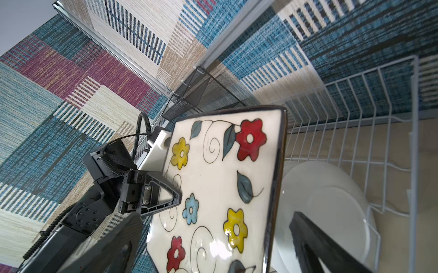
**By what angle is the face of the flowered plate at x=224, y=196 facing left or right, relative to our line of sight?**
43° left.

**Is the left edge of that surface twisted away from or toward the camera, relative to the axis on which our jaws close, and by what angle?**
46° away.

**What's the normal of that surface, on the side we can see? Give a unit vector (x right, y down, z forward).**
(-0.71, -0.23, -0.67)

